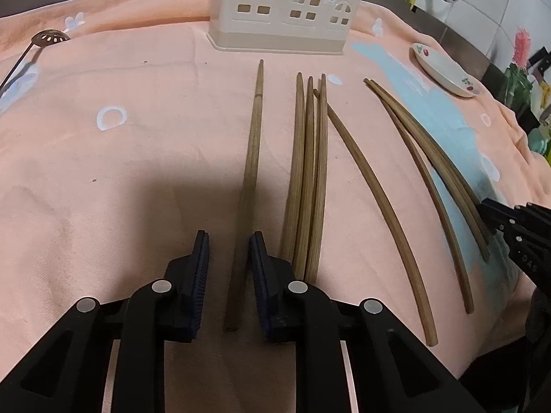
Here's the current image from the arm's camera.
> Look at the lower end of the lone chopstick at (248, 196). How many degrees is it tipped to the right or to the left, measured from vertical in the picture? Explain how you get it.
Ends: lower (230, 332); upper (261, 60)
Result: to the left by 6 deg
